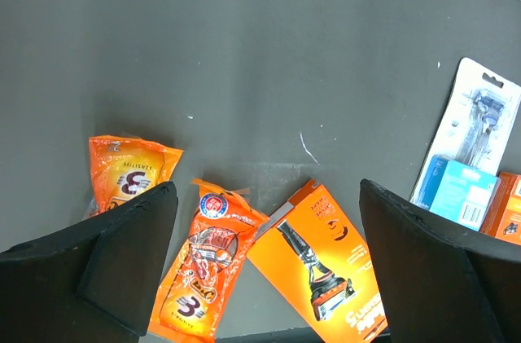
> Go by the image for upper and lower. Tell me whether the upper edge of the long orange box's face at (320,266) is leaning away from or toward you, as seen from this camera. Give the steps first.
Normal (right, down, forward): x=0.26, y=0.21, z=-0.94
Result: Toward.
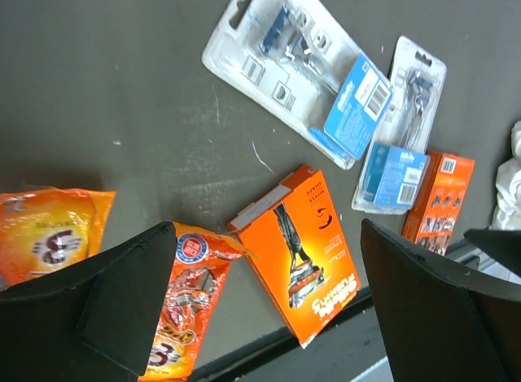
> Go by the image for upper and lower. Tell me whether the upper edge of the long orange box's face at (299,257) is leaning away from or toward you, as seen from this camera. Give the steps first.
Normal (right, down, forward): x=0.54, y=0.28, z=-0.79
Result: Toward.
